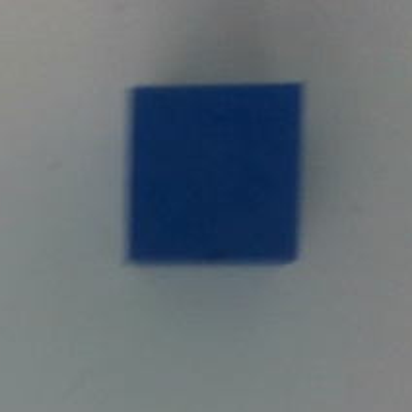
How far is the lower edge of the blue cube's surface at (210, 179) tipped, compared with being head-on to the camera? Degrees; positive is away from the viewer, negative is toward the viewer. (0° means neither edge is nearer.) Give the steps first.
Normal (right, down, forward): [0.00, -0.12, -0.99]
Result: -8

